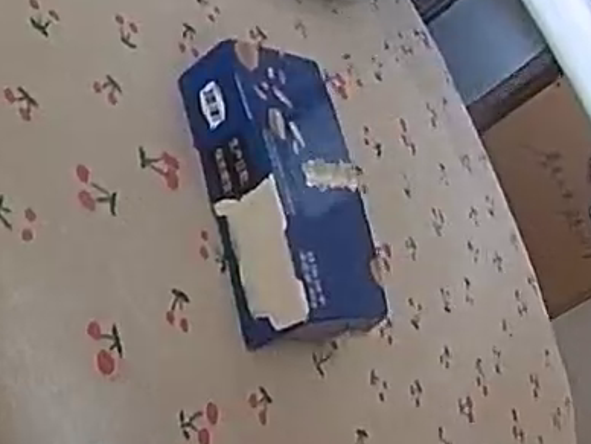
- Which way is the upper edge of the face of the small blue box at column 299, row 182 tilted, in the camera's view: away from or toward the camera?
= away from the camera
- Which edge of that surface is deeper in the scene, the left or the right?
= the right edge
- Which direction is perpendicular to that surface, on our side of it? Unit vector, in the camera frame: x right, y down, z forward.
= (0.79, -0.39, -0.48)
